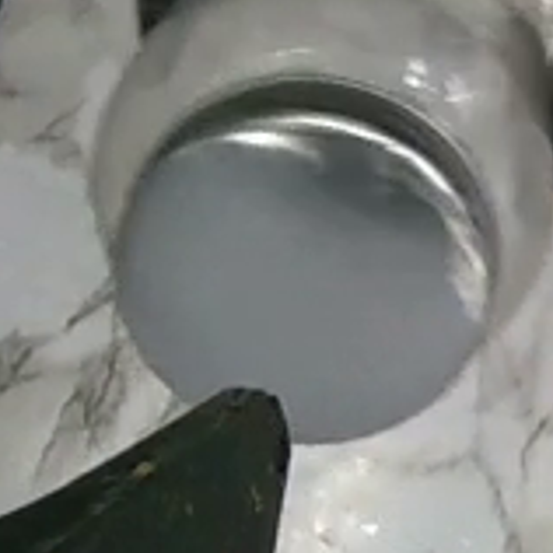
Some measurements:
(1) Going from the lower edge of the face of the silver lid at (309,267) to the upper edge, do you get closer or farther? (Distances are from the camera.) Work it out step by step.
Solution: Normal (right, down, forward): x=-0.11, y=0.45, z=-0.89
Result: Closer
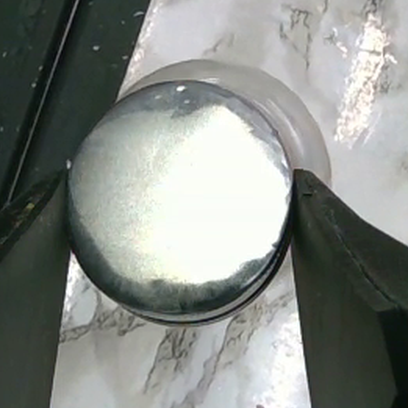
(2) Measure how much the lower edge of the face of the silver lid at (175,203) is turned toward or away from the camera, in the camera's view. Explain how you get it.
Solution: Normal (right, down, forward): x=-0.07, y=-0.13, z=-0.99
Result: 8° toward
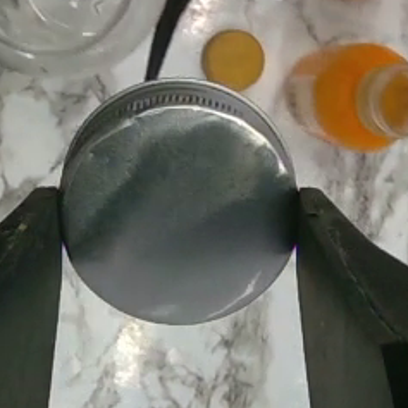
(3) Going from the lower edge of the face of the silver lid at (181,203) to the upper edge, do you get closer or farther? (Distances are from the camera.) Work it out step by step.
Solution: Normal (right, down, forward): x=0.05, y=0.37, z=-0.93
Result: Closer
